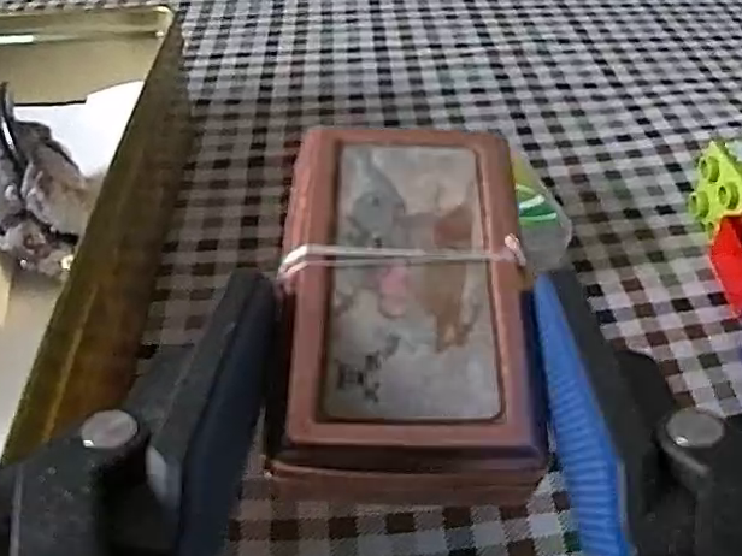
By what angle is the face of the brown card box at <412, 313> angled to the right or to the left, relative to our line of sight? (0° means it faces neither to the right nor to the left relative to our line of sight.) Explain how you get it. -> Normal (right, down, forward): [0.03, -0.58, -0.82]
Result: right by 5 degrees
